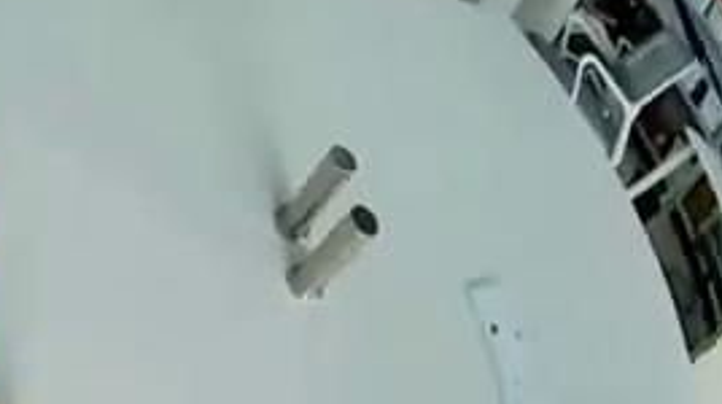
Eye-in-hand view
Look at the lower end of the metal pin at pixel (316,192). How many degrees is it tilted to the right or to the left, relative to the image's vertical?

40 degrees to the left.

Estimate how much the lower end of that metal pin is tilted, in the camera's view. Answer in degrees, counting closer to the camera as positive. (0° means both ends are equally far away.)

-35

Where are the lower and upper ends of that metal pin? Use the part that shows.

(281,233) and (350,150)

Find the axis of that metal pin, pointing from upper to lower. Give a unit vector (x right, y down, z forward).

(-0.61, 0.59, 0.53)

